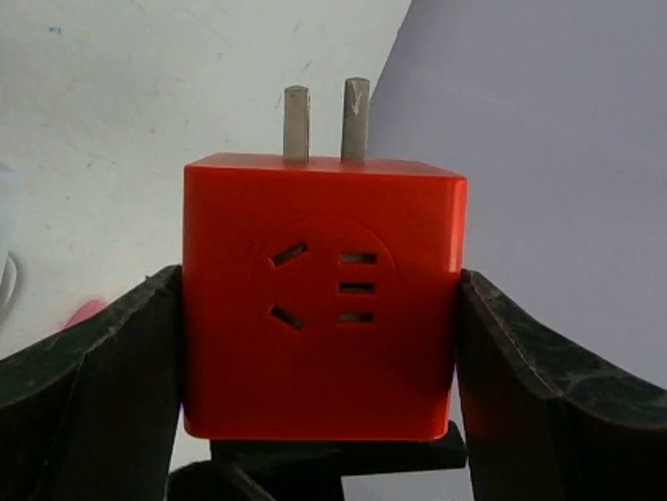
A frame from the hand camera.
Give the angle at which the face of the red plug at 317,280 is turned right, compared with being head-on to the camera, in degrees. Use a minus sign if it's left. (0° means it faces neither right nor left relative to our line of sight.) 3
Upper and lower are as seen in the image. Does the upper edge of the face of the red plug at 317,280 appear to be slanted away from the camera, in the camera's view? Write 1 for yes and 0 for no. 0
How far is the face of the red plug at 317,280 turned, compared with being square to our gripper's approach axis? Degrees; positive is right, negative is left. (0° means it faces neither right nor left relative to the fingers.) 8
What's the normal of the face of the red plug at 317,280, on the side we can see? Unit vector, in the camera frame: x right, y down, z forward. [0.07, 0.23, -0.97]
